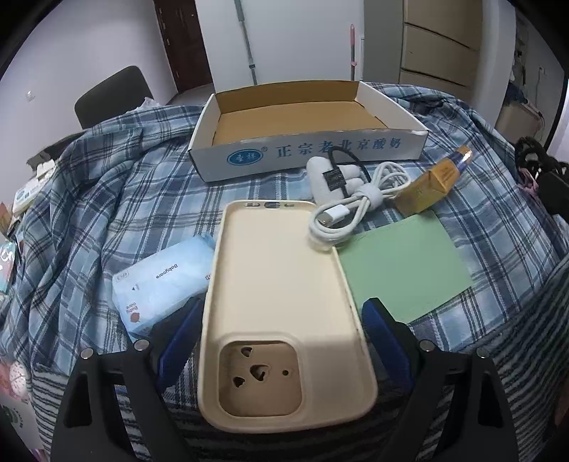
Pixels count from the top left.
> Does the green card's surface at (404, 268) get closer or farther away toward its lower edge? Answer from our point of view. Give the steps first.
Normal (right, down, forward): x=-0.12, y=-0.54, z=-0.83
Result: closer
